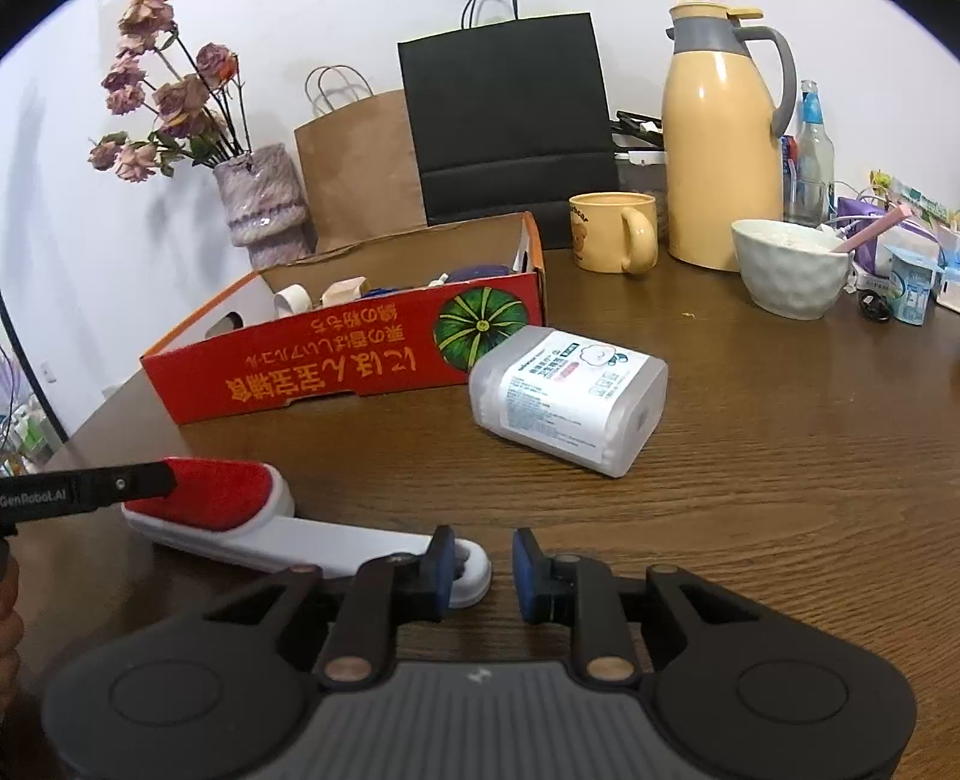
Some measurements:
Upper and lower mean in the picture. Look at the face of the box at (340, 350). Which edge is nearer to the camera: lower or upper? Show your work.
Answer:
Normal (right, down, forward): [-0.04, 0.58, -0.82]
Result: Upper.
